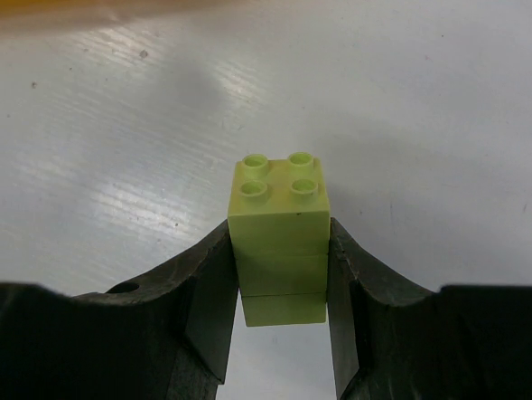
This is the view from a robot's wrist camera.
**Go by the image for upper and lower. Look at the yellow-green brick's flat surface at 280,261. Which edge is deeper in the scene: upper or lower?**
The lower edge.

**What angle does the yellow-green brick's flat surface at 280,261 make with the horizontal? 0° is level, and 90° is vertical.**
28 degrees.

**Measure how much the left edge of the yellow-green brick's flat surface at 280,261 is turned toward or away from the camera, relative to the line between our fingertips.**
Toward the camera by 3 degrees.

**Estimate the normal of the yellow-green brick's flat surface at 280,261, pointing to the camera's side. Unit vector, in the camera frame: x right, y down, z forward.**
(-0.02, 0.58, -0.82)

